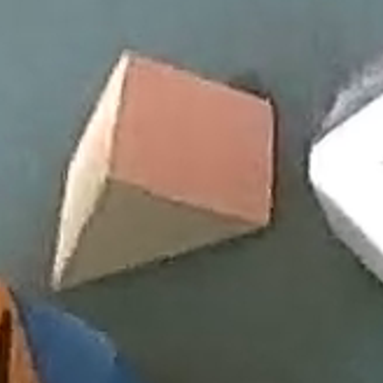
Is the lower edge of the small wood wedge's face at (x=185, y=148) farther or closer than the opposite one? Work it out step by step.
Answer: Normal (right, down, forward): [0.36, -0.65, -0.67]
Result: Closer.
